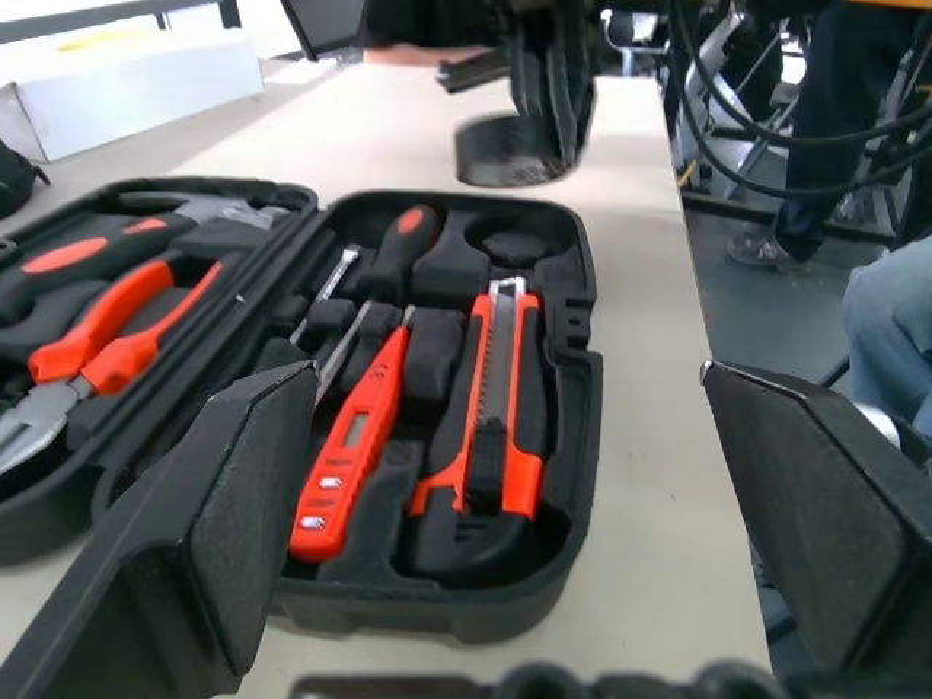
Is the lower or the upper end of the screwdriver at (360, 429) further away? The upper end
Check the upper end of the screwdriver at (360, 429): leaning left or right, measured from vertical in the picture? Right
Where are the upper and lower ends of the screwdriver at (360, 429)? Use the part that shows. (414, 307) and (302, 561)
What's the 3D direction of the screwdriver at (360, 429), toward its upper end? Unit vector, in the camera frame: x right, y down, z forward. [0.17, -0.59, 0.79]
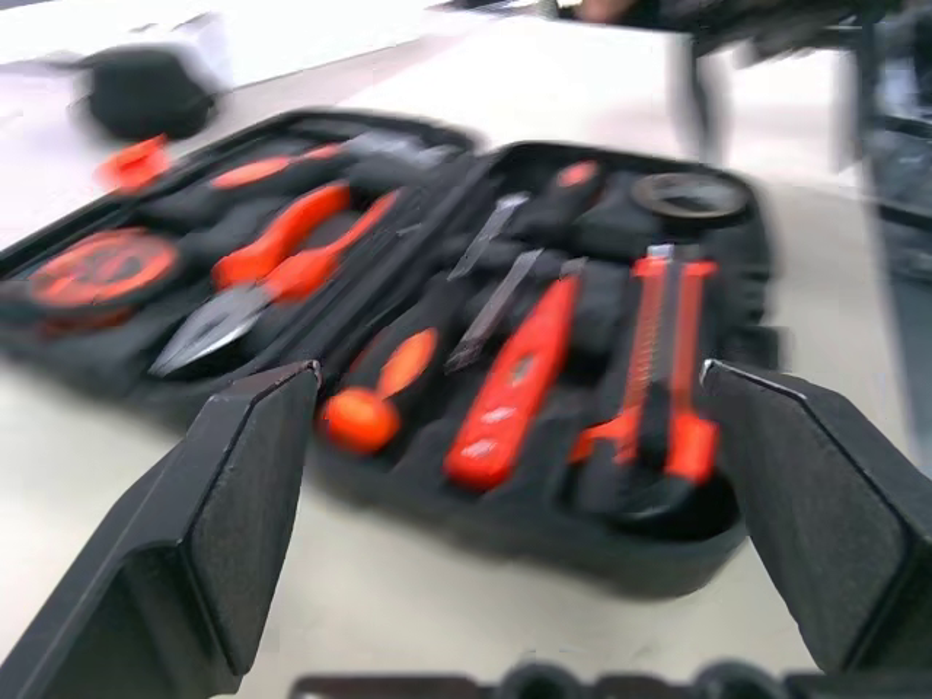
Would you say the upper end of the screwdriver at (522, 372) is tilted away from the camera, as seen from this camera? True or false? True
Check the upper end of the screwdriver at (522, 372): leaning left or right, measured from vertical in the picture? Right
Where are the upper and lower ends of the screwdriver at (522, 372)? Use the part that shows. (581, 257) and (463, 487)
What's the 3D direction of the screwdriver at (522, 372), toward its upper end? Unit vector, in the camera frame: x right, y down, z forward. [0.38, -0.58, 0.72]
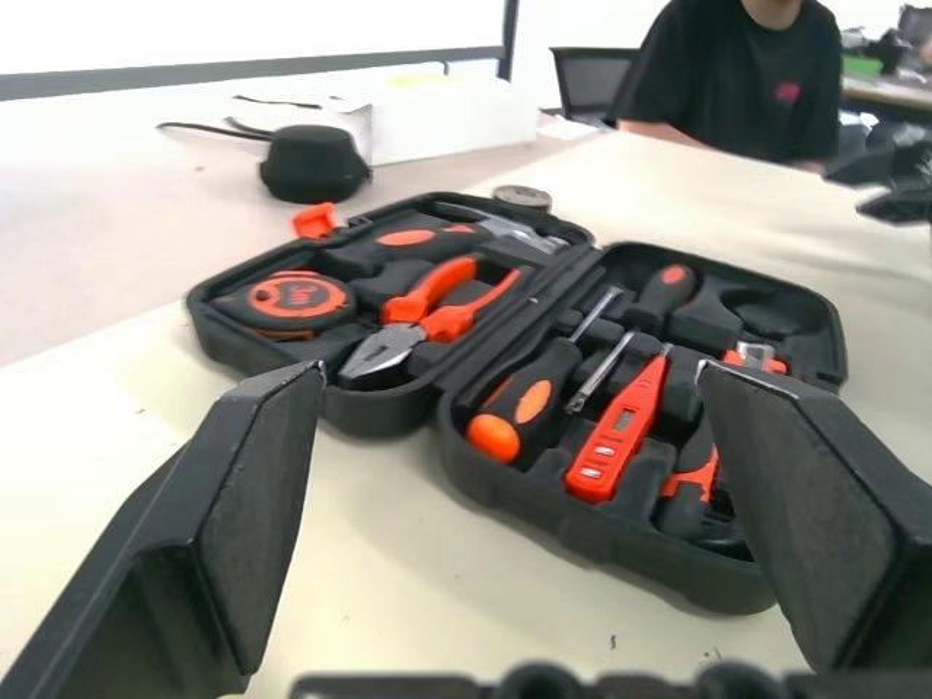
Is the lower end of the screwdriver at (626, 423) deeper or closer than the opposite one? Closer
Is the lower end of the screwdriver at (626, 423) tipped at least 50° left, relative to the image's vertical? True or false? False
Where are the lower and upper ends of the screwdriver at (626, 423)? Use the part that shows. (582, 501) and (670, 345)
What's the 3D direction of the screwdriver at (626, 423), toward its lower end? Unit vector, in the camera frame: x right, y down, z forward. [-0.50, 0.42, -0.75]
